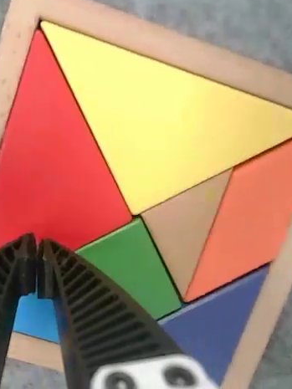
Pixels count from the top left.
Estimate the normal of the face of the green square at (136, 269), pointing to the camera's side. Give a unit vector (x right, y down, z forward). (0.23, 0.17, -0.96)
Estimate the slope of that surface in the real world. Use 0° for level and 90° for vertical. 3 deg.
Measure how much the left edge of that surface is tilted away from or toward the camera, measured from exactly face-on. Toward the camera by 12 deg.
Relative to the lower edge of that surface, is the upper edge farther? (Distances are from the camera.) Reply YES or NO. NO
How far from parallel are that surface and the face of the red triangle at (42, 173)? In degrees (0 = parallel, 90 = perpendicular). 1 deg.
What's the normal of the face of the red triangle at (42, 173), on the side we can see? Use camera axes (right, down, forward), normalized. (0.21, 0.18, -0.96)
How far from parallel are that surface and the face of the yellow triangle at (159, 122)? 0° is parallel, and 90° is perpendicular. 3 deg.
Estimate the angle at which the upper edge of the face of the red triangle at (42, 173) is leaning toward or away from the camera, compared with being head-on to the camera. Toward the camera by 7 deg.
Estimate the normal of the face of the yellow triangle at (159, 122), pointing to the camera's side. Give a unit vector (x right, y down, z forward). (0.26, 0.15, -0.95)
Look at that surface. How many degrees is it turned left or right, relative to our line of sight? Right by 17 deg.
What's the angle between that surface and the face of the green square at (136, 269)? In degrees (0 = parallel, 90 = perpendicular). 2 deg.
